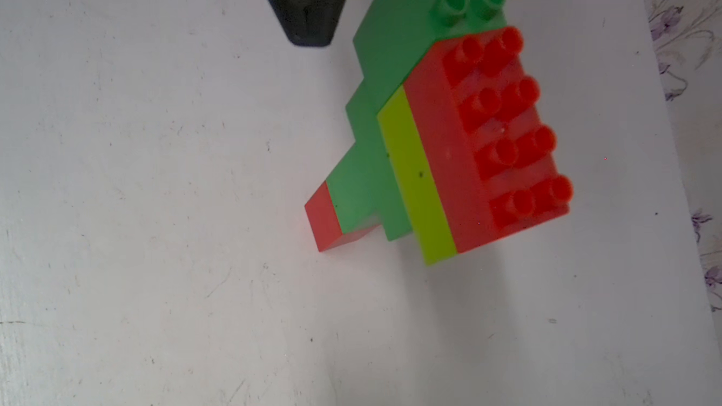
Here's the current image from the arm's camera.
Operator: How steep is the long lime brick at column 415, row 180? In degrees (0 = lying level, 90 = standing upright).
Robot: 3 degrees
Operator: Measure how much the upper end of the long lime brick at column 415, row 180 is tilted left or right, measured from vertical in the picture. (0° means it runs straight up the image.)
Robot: 19 degrees left
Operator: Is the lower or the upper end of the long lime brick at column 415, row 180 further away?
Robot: upper
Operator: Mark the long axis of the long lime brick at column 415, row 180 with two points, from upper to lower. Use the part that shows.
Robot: column 386, row 95 and column 442, row 260
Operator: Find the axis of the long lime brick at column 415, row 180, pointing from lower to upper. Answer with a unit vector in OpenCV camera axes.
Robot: [-0.35, -0.90, 0.25]
